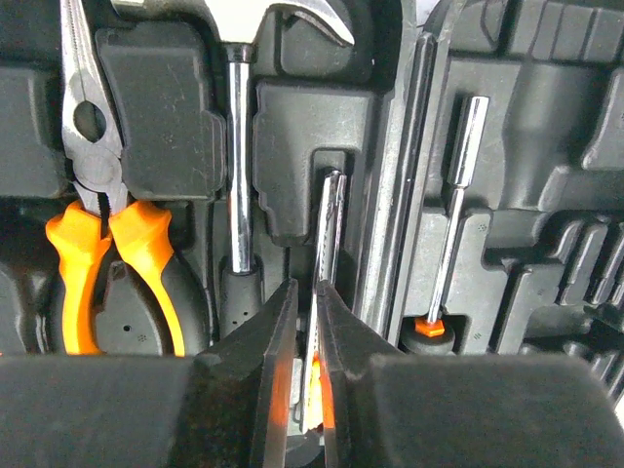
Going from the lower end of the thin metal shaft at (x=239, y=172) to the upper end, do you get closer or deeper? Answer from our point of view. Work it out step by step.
Ends: upper (x=237, y=62); lower (x=241, y=273)
Axis, lower to upper (right, down, forward): [0.07, -0.89, -0.45]
Result: closer
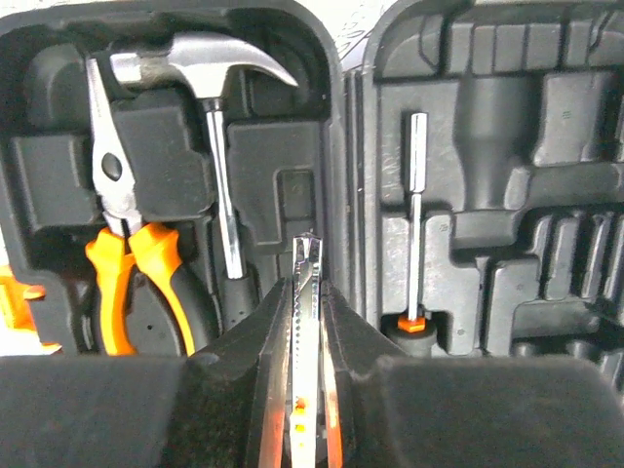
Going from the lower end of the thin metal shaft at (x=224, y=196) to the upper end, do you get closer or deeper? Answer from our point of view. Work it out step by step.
Ends: upper (x=213, y=109); lower (x=235, y=279)
Axis, lower to upper (right, down, forward): [-0.04, -0.93, -0.37]
Result: closer
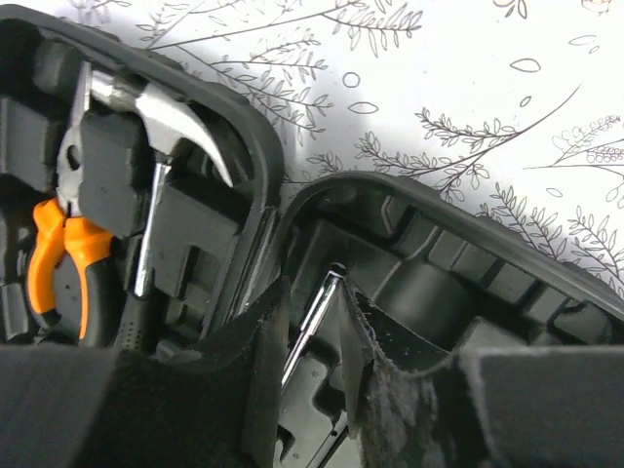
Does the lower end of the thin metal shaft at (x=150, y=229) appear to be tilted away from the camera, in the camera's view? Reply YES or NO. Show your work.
Ends: lower (x=139, y=297); upper (x=160, y=162)
Axis, upper to lower (right, down, forward): [-0.32, 0.84, 0.43]
Result: YES
